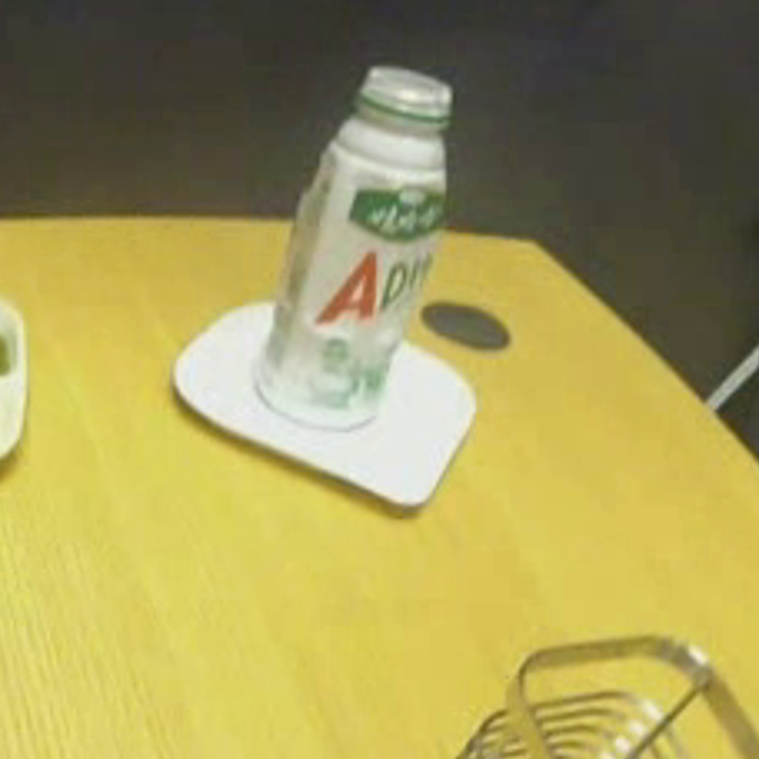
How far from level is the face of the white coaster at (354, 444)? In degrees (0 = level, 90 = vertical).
3°
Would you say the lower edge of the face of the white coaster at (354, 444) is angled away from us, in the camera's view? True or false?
false
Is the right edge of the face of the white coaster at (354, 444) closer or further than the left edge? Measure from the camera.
further
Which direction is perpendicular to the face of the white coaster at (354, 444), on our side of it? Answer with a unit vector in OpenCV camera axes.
[0.30, -0.81, -0.51]
